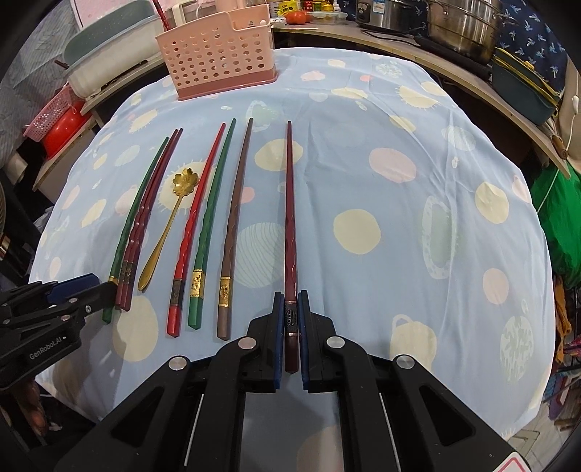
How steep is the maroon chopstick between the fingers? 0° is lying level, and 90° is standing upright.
5 degrees.
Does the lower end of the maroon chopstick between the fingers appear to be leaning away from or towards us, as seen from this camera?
Towards.
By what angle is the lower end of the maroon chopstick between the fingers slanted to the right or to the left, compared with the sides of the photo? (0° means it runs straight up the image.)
Right by 1 degree.
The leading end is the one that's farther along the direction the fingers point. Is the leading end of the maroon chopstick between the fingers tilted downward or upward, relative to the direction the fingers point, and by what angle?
Up by 42 degrees.
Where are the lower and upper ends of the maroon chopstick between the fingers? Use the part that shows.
[291, 373] and [289, 121]
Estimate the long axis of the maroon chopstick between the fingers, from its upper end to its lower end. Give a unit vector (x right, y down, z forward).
(0.01, 0.81, -0.58)
